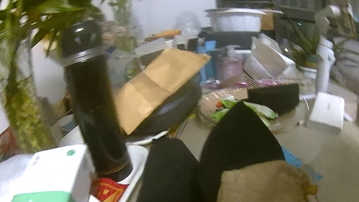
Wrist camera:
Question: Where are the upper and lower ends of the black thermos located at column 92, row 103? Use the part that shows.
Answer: column 79, row 22 and column 117, row 181

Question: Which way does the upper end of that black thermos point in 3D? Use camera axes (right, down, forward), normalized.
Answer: [-0.11, -0.95, -0.28]

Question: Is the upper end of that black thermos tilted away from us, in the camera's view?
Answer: No

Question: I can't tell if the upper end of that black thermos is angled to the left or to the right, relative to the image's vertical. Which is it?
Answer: To the left

